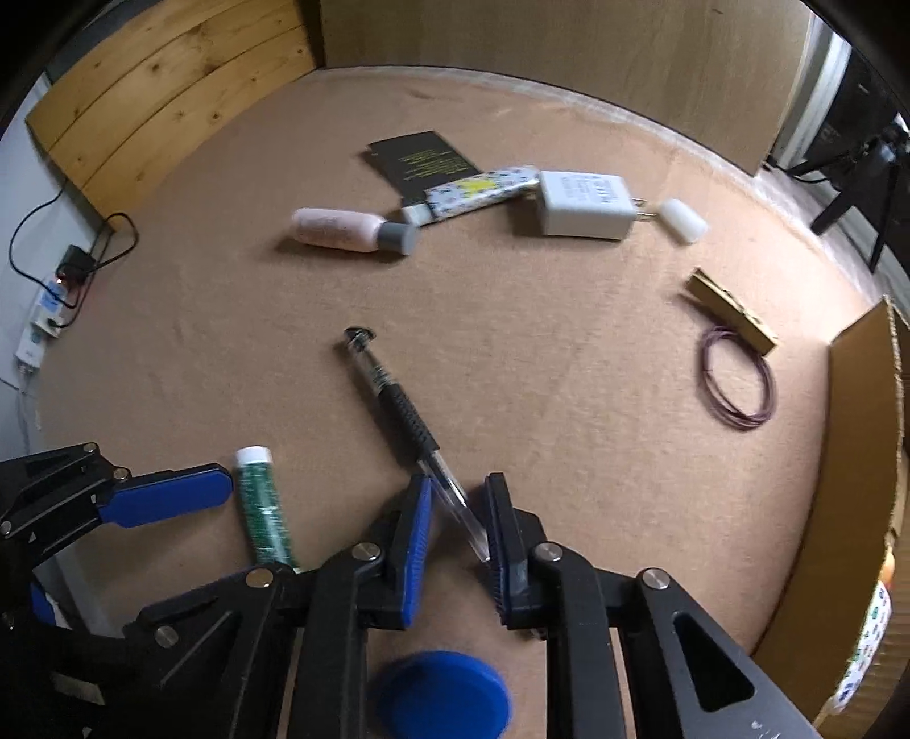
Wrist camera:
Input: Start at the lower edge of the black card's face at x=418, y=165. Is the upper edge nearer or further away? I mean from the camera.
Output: Further away.
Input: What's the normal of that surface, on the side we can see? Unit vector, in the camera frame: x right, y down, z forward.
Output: (-0.02, -0.36, -0.93)
